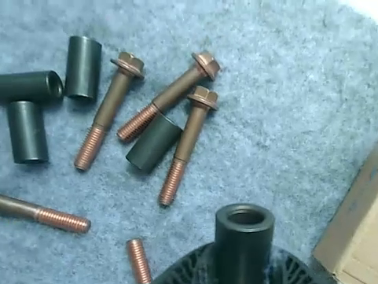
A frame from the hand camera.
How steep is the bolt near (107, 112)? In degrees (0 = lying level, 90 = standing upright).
6°.
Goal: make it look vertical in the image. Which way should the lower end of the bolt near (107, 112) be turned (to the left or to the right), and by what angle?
Turn it 26° right.
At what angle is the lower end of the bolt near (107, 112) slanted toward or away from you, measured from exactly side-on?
5° away.
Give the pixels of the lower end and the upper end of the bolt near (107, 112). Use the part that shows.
(79, 169) and (134, 55)
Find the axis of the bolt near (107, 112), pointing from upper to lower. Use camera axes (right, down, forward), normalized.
x=-0.45, y=0.89, z=0.05
